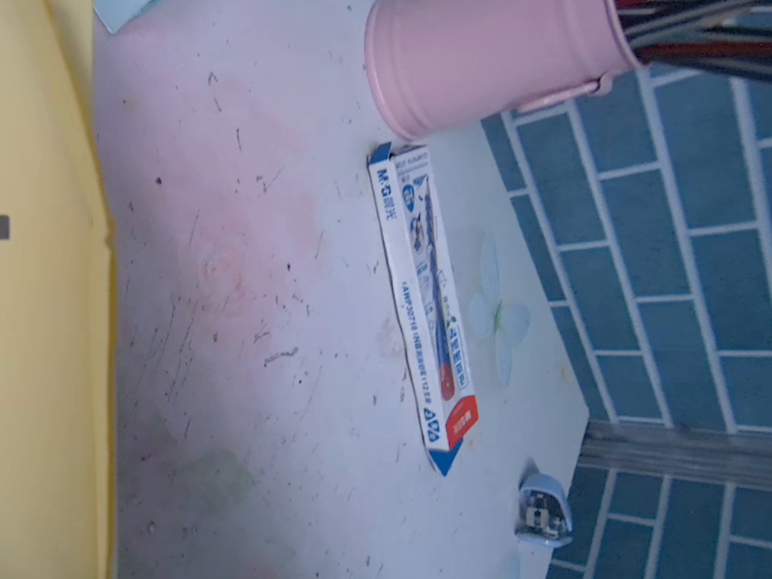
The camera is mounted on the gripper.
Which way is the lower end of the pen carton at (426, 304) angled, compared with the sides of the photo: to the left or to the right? to the right
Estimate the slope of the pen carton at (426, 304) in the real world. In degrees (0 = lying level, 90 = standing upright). 0°
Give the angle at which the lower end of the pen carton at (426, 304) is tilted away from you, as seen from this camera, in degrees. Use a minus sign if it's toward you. 15
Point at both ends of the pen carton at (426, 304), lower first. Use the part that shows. (460, 474) and (394, 141)
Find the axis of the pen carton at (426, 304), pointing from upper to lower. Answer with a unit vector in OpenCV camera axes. [0.20, 0.96, 0.21]
